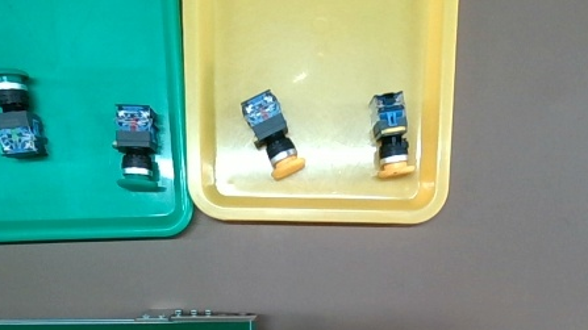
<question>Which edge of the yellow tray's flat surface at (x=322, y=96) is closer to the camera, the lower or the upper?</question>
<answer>Lower</answer>
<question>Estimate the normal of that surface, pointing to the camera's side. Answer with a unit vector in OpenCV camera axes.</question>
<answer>x=-0.01, y=-0.12, z=-0.99</answer>
